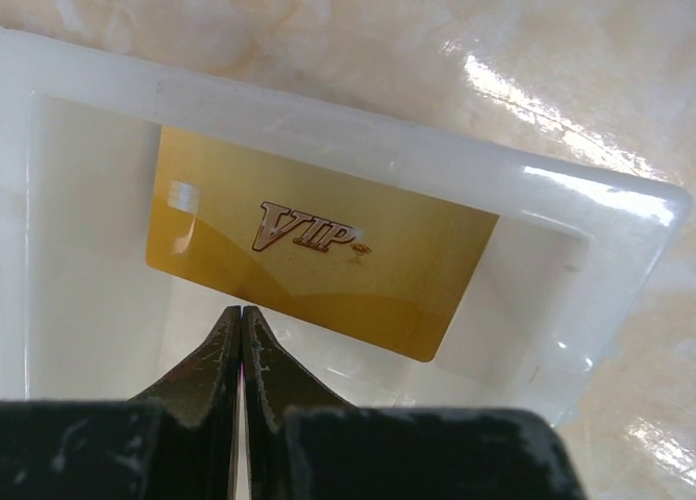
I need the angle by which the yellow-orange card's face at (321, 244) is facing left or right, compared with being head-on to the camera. 9 deg left.
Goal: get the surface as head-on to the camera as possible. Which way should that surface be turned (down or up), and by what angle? Turn it 18 deg up.
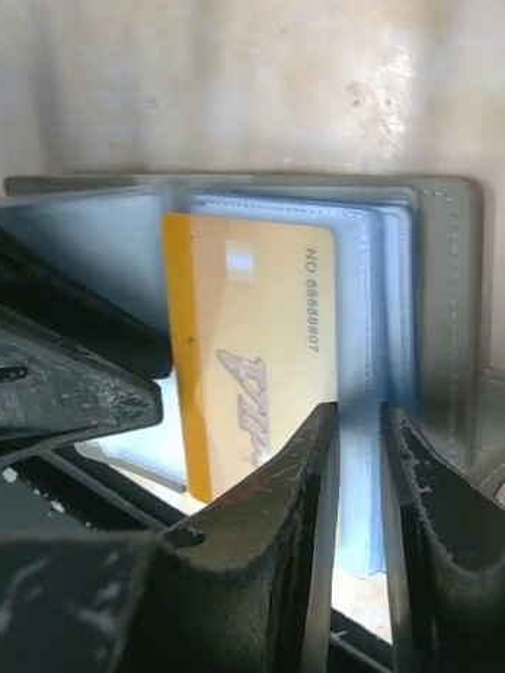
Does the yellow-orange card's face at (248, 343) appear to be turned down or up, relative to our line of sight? Down.
